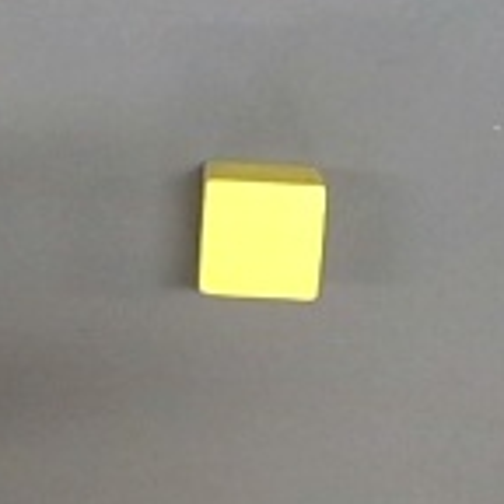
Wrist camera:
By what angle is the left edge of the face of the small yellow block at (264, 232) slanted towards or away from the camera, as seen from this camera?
0 degrees
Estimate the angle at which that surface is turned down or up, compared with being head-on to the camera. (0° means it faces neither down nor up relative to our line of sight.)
11 degrees down
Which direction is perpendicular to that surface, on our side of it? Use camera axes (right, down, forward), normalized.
[0.00, 0.21, -0.98]
